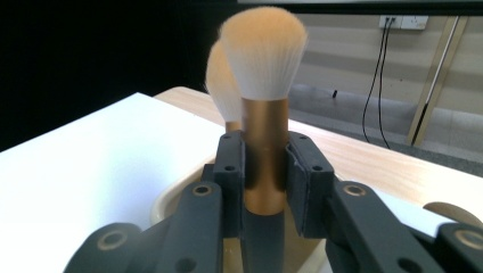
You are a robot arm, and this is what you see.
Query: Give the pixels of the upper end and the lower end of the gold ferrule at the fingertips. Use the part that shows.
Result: (265, 99) and (265, 214)
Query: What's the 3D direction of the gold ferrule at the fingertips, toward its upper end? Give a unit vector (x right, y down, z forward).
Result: [-0.01, -0.98, -0.18]
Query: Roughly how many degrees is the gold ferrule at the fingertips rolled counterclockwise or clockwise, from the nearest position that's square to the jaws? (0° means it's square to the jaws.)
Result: counterclockwise by 1°
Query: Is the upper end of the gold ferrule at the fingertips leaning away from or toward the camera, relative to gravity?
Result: away
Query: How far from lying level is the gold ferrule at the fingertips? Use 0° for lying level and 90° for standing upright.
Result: 65°
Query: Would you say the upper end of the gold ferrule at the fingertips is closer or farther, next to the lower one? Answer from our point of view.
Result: closer
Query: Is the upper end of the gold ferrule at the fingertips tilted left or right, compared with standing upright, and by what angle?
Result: 0°
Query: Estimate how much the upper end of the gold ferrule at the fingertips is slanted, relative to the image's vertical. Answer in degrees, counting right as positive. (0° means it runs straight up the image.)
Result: 0
